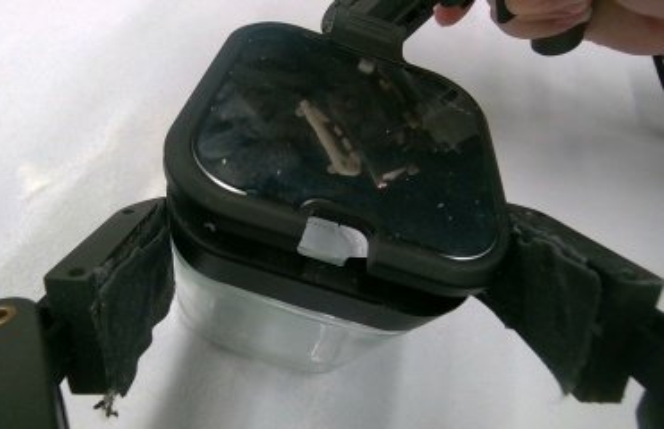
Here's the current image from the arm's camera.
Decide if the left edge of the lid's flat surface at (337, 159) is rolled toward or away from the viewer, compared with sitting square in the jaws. toward
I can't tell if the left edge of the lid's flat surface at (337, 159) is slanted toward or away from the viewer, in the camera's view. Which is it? toward
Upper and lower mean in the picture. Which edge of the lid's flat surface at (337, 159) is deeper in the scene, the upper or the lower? upper
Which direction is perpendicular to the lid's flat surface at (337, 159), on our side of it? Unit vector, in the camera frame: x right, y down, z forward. [0.27, -0.51, -0.81]
